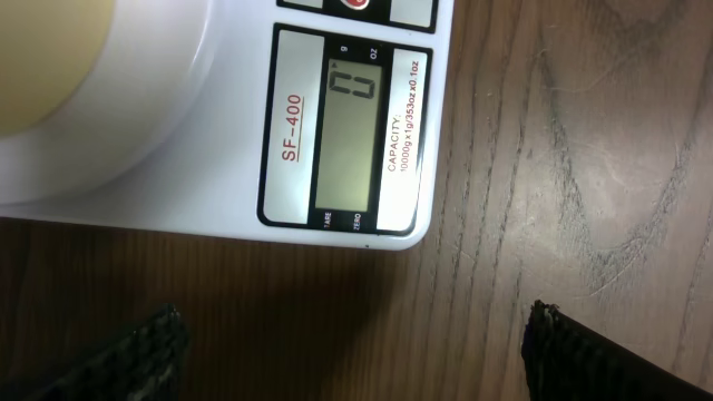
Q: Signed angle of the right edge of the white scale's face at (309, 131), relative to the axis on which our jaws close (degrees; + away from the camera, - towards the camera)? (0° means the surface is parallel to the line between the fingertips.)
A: 9
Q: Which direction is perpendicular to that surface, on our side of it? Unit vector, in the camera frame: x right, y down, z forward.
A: (0.15, 0.06, -0.99)
